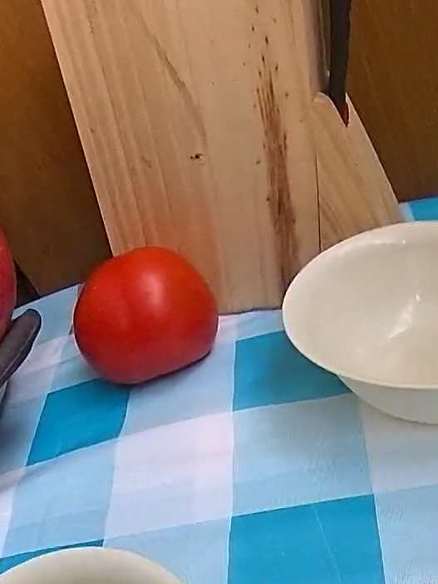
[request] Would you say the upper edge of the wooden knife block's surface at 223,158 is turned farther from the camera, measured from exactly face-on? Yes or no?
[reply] no
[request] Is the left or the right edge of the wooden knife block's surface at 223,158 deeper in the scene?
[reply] left
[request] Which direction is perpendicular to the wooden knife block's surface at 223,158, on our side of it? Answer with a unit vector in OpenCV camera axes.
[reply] x=-0.22, y=0.56, z=-0.80
